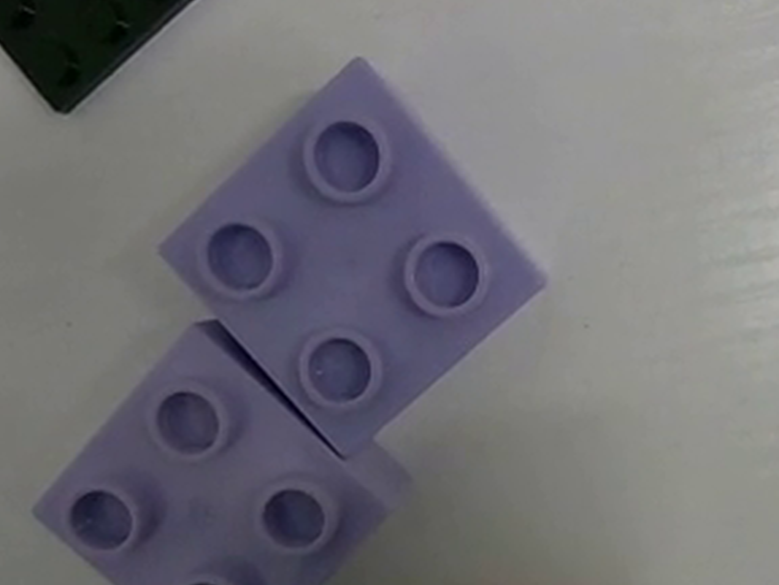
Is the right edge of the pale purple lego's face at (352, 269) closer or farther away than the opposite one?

closer

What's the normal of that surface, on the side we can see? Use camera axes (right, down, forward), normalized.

(-0.16, 0.06, -0.98)

